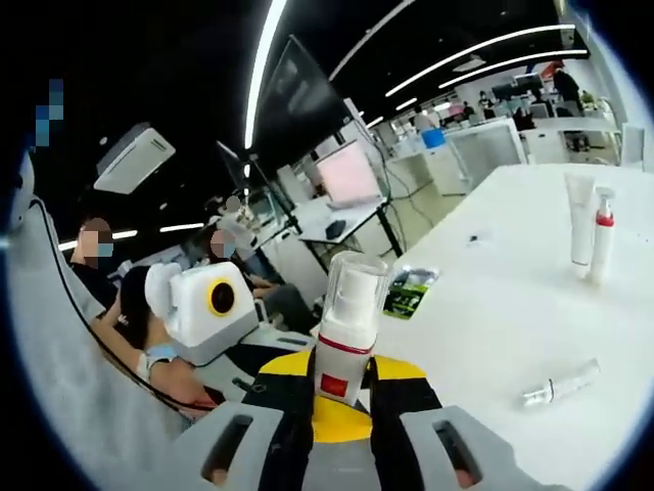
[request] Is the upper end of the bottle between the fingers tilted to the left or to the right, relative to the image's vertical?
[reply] Right
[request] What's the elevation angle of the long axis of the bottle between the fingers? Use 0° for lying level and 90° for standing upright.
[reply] 45 degrees
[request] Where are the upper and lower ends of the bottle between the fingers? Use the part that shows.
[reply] (363,253) and (331,401)
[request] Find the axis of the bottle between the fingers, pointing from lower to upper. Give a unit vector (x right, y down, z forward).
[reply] x=0.19, y=-0.98, z=0.02
